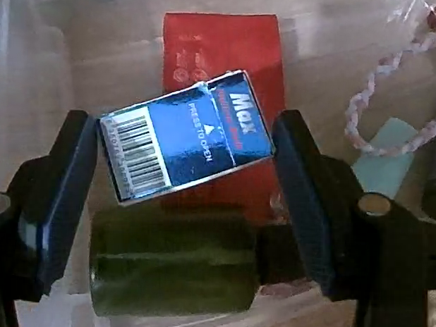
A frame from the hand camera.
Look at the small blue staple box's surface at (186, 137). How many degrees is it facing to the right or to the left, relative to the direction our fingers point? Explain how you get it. Normal (right, down, forward): [-0.01, -0.04, -1.00]
Fingers: [-0.08, -0.58, 0.81]
Result: left by 7°
